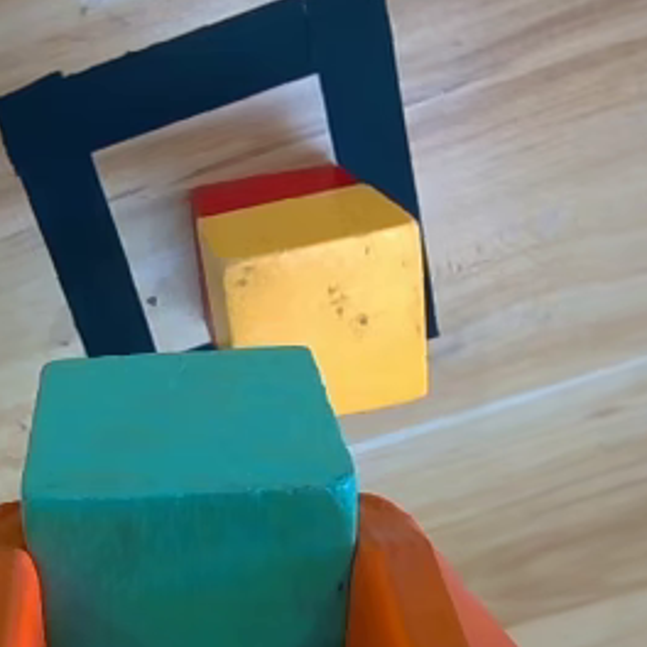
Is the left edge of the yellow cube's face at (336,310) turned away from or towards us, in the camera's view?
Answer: Towards.
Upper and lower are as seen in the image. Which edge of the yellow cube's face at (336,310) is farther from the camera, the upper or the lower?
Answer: Lower.
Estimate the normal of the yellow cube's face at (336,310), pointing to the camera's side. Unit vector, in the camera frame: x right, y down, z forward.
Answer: (0.23, 0.34, -0.91)
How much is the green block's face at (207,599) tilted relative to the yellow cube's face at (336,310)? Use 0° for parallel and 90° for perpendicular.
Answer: 4 deg.
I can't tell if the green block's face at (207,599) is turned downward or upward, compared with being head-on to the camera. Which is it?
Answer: Down.
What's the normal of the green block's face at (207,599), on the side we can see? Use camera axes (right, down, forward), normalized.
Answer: (0.16, 0.35, -0.92)
